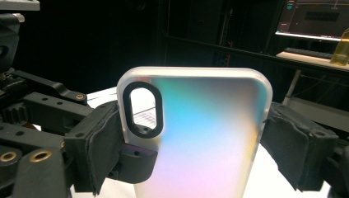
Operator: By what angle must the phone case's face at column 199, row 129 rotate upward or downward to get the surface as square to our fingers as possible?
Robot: Turn it 6 degrees upward.
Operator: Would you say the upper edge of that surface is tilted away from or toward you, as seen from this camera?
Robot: Toward me.
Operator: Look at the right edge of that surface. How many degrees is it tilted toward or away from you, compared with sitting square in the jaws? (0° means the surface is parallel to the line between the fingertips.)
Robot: 2 degrees toward me.
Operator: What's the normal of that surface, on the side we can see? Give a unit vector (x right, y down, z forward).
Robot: (-0.03, 0.41, -0.91)
